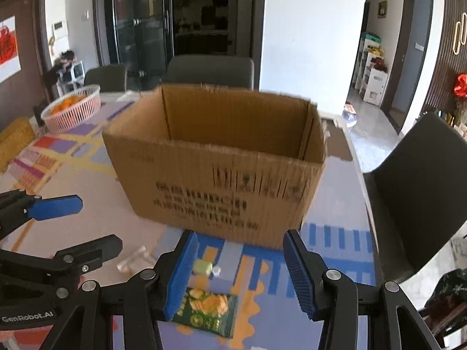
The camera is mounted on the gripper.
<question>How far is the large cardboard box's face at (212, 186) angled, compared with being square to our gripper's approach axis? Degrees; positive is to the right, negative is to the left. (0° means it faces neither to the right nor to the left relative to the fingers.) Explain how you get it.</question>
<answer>Normal (right, down, forward): x=-0.26, y=0.67, z=-0.70
Fingers: x=0.03, y=-0.24, z=0.97
Result: -16</answer>
